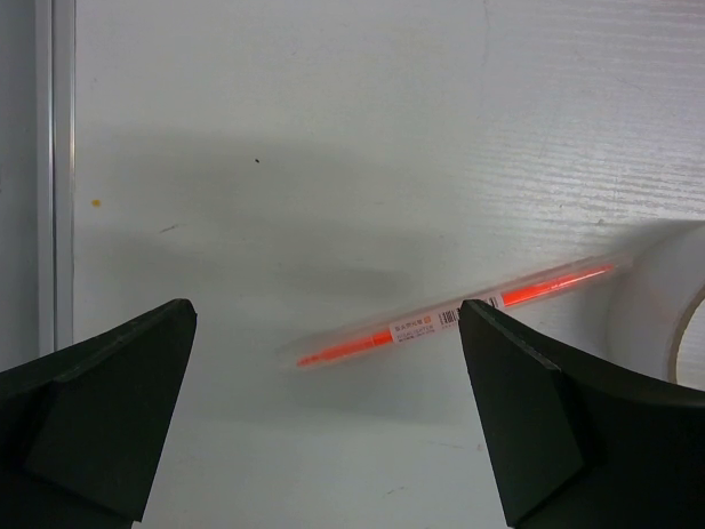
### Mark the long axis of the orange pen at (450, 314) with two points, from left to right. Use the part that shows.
(291, 365) and (630, 254)

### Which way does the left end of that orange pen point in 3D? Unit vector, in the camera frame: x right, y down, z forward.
x=-0.93, y=0.34, z=0.17

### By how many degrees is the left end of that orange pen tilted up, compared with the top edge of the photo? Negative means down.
-18

